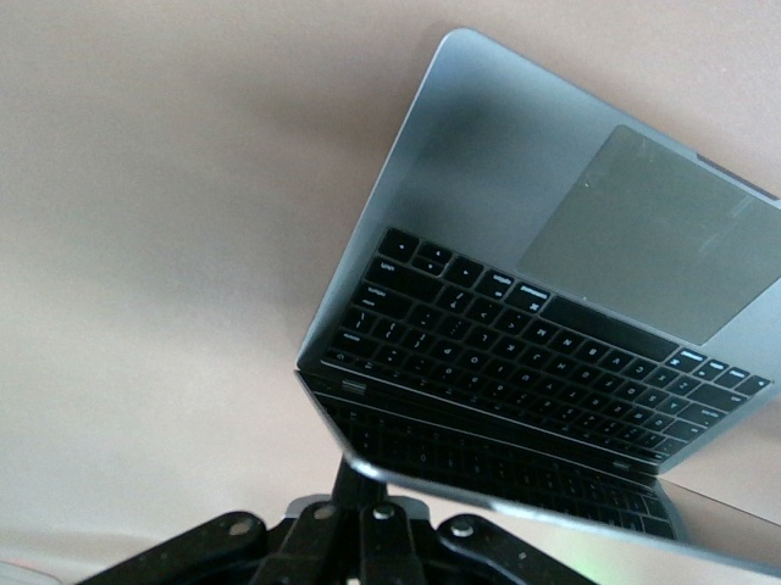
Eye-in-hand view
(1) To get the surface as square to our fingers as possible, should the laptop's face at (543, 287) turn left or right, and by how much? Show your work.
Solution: Normal (right, down, forward): (0.00, 0.60, -0.80)
Fingers: (0.01, -0.08, 1.00)
Result: 0°
